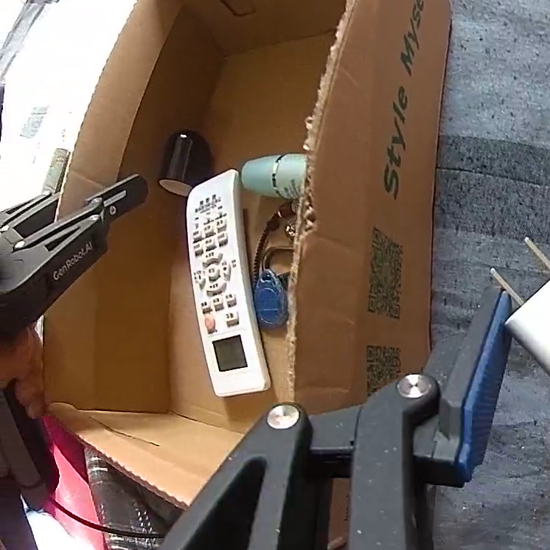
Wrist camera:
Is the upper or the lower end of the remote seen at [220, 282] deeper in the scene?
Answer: the upper end
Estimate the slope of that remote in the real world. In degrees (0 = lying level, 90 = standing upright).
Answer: 6 deg
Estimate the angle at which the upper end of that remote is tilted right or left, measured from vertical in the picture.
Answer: 8 deg left
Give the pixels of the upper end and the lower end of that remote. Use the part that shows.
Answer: [212, 169] and [242, 394]
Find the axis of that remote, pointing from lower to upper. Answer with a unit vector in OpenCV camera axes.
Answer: (-0.14, -0.97, 0.22)
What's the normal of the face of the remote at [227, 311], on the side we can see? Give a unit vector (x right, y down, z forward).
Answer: (-0.59, -0.09, -0.80)
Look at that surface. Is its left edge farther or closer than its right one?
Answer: farther
